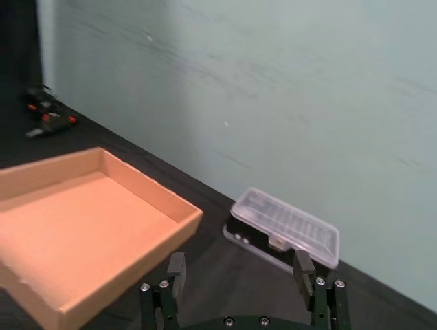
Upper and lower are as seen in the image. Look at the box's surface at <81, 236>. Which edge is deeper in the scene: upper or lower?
upper

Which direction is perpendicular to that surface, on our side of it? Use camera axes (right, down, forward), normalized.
x=0.31, y=-0.86, z=-0.41

